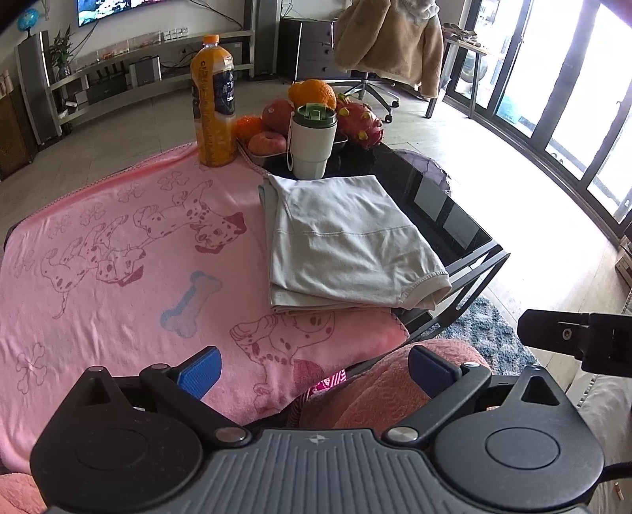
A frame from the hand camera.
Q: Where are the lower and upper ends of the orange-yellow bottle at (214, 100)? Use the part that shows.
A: (220, 166) and (210, 35)
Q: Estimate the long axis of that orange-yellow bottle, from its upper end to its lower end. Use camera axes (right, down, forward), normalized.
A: (-0.08, 0.68, 0.73)
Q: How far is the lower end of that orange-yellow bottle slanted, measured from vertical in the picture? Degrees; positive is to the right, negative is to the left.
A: 4
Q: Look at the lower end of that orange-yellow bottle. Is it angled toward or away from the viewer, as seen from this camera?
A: Away from the viewer.
